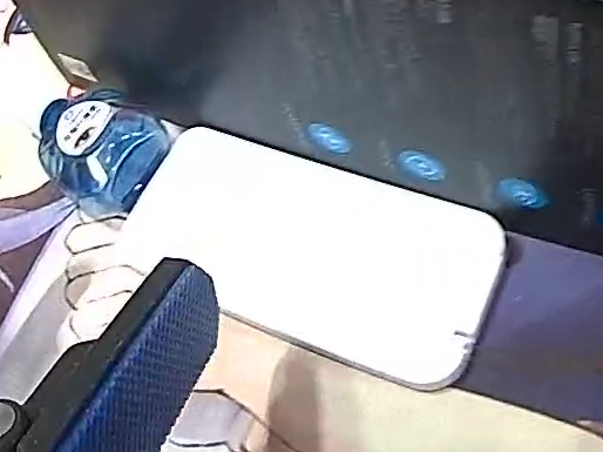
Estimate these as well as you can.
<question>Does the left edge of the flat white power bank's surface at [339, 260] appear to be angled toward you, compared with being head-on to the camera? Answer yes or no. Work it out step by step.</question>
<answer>Normal (right, down, forward): (-0.29, -0.43, -0.85)
Result: no</answer>
